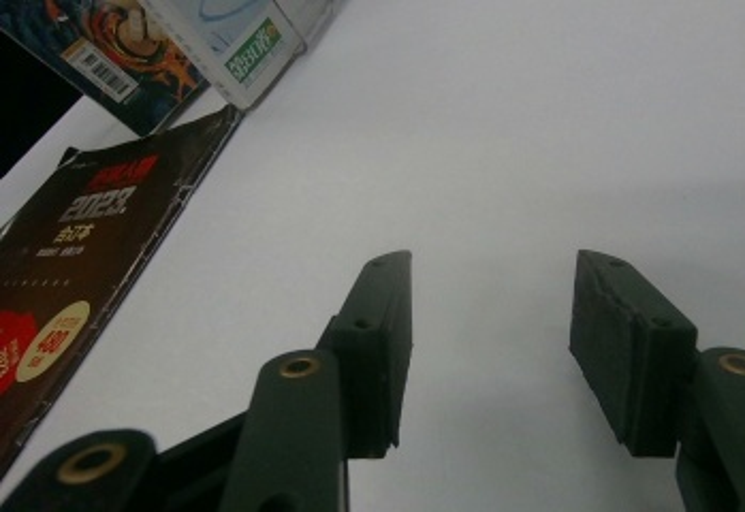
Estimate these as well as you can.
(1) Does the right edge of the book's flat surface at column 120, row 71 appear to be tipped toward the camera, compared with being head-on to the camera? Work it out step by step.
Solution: Normal (right, down, forward): [0.58, 0.15, -0.80]
Result: no
